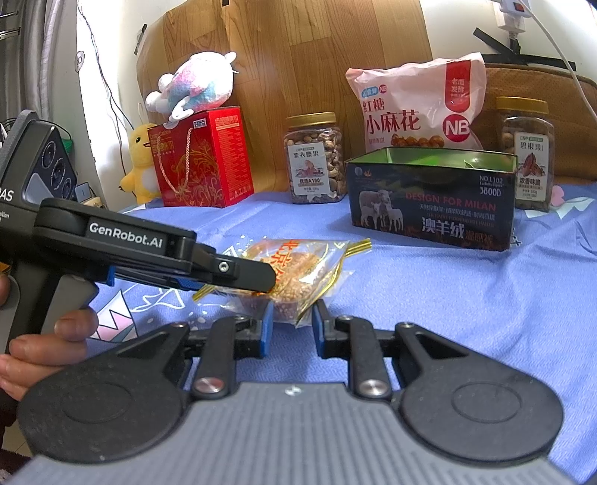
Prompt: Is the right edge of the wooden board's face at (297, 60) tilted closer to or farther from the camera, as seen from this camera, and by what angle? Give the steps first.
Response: Normal (right, down, forward): x=-0.41, y=0.45, z=-0.79
Result: 25° closer

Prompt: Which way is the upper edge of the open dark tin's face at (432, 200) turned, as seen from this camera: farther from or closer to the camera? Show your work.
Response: Normal (right, down, forward): x=-0.69, y=0.40, z=-0.60
Result: Closer

